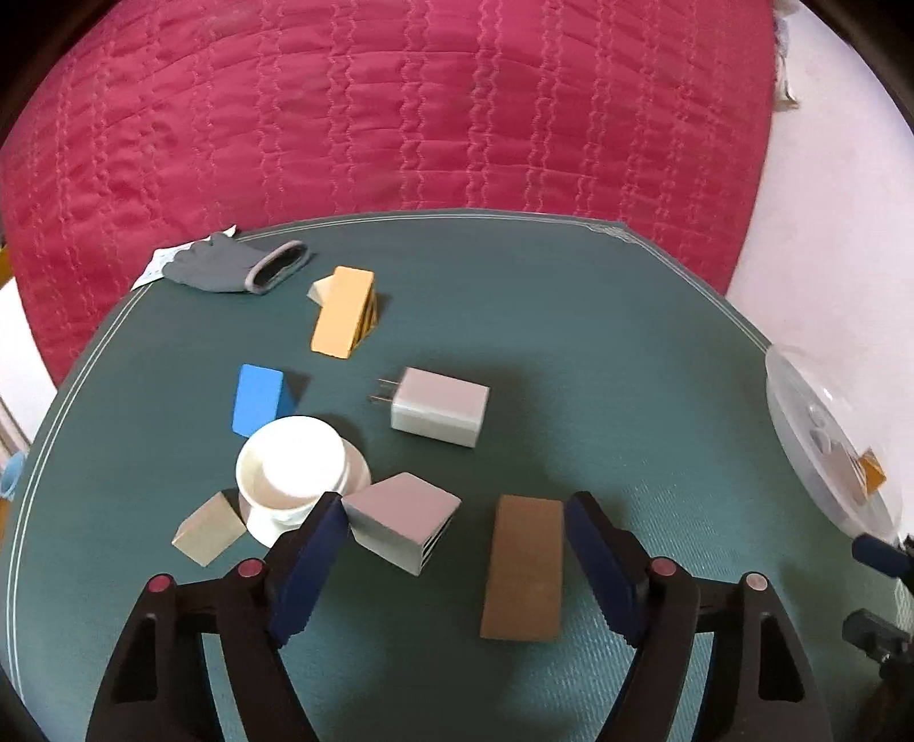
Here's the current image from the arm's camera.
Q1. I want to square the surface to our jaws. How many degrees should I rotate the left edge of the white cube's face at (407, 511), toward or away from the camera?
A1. turn it 11 degrees away from the camera

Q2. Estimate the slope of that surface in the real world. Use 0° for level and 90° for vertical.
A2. 24 degrees

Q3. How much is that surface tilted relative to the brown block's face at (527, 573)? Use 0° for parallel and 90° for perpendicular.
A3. 25 degrees

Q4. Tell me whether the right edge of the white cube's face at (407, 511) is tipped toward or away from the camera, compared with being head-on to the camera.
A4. away from the camera

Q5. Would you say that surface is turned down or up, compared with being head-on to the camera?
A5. up

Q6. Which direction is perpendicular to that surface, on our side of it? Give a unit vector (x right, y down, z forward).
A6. (0.20, -0.93, -0.30)

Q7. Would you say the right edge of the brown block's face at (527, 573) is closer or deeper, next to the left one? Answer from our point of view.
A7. deeper

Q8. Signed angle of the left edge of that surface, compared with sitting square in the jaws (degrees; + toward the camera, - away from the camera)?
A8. 3

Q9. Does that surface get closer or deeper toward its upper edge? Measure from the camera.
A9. deeper

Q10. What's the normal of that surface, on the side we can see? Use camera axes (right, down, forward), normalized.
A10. (0.07, -0.74, -0.66)

